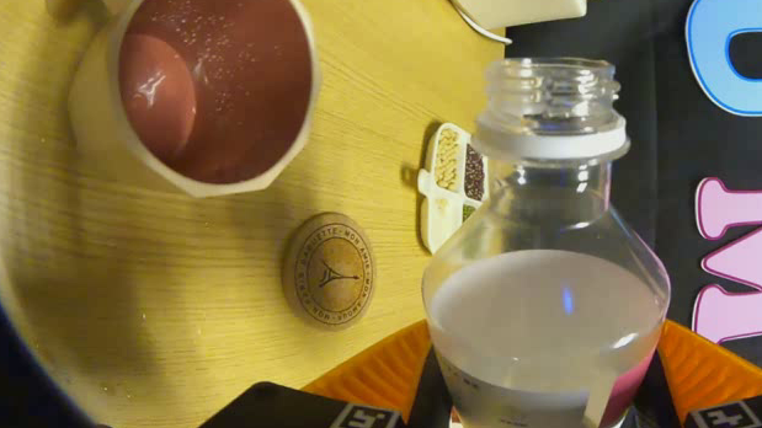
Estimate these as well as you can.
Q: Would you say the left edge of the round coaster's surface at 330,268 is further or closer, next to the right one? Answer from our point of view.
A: closer
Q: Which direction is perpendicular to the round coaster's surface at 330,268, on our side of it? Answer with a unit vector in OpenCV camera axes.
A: x=0.77, y=-0.04, z=-0.64
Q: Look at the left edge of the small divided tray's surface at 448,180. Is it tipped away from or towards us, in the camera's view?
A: towards
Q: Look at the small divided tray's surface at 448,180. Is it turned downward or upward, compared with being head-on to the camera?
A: up
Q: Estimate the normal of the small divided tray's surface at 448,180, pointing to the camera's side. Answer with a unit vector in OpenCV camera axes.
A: x=0.65, y=-0.08, z=-0.75
